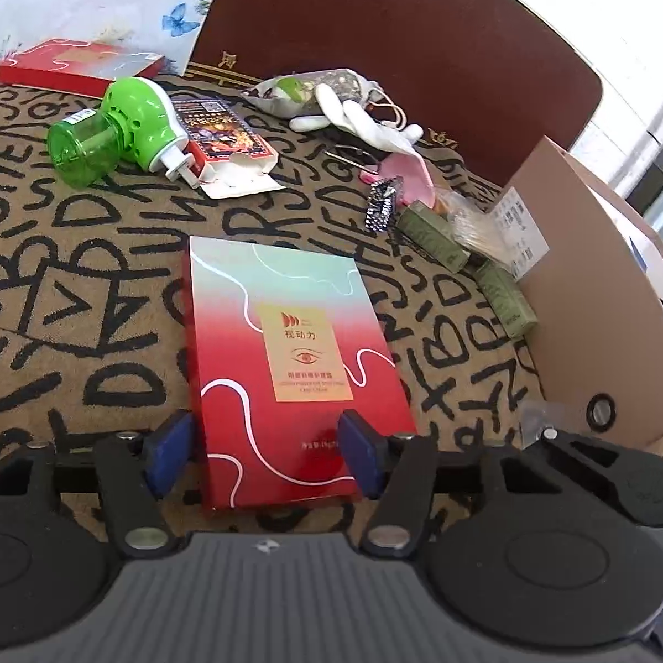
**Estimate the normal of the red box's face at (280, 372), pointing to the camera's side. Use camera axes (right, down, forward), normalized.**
[0.40, -0.56, -0.72]

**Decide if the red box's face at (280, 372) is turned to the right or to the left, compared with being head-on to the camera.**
Right.

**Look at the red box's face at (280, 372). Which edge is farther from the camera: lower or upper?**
Upper.

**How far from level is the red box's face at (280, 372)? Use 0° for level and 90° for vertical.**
2 deg.

